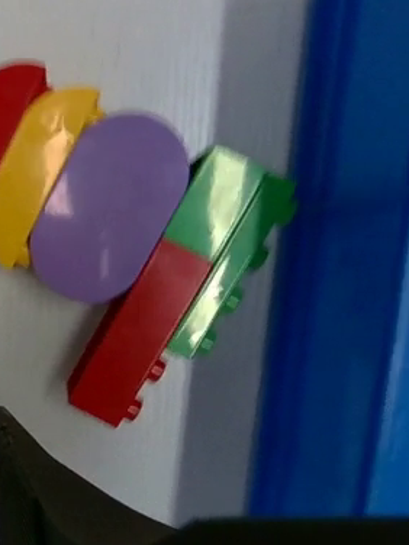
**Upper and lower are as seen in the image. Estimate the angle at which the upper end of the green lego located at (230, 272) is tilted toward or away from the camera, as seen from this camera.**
away from the camera by 7 degrees

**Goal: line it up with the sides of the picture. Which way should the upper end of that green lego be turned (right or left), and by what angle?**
turn it left by 31 degrees

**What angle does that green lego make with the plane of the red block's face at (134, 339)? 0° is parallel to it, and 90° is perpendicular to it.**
2 degrees

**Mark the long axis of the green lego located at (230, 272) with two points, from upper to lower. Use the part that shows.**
(285, 180) and (180, 355)

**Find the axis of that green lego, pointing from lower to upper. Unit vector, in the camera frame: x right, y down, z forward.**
(0.47, -0.88, 0.10)

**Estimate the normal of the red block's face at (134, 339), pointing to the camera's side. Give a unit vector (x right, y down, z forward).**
(0.20, 0.03, -0.98)

